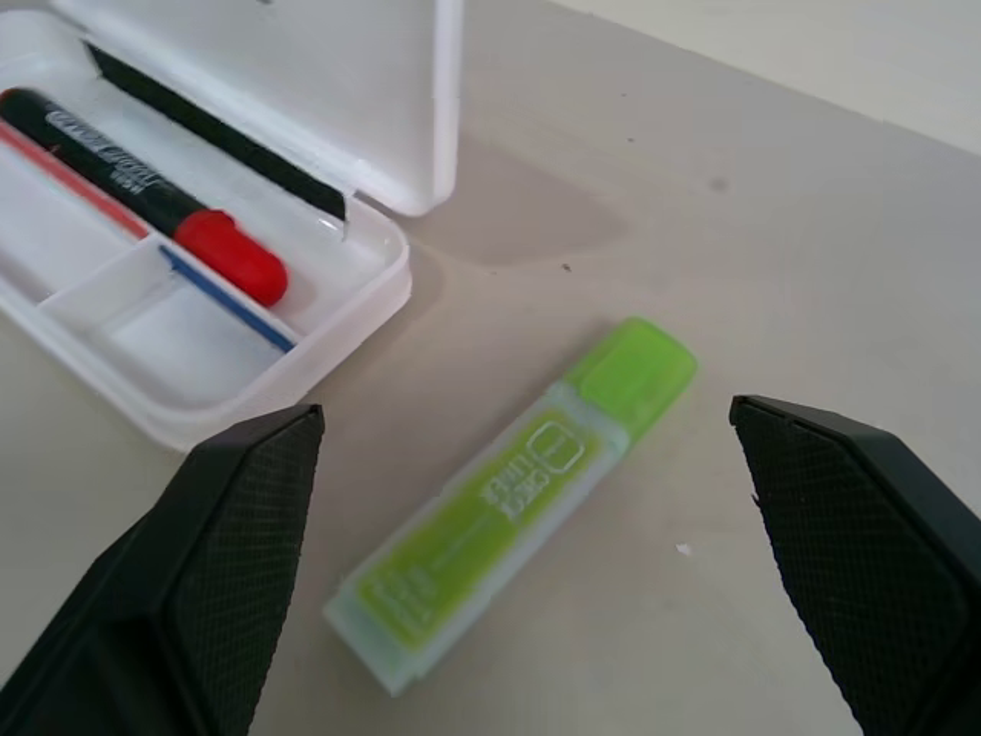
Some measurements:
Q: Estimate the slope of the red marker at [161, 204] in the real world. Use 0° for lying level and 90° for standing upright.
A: 2 deg
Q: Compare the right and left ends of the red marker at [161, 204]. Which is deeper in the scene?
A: the left end
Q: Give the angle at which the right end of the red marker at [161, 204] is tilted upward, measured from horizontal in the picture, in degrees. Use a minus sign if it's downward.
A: -35
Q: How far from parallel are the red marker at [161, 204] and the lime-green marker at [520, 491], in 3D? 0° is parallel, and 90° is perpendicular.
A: 82 deg
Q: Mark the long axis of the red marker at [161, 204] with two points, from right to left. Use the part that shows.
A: [286, 290] and [1, 93]
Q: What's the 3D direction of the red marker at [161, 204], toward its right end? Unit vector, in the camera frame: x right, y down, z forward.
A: x=0.82, y=0.54, z=-0.21
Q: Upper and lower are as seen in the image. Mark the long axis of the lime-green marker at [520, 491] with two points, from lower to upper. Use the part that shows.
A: [358, 656] and [670, 335]
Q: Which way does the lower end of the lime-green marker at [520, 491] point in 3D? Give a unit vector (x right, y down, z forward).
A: x=-0.67, y=0.57, z=-0.49
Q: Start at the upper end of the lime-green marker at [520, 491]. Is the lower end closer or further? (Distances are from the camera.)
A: closer
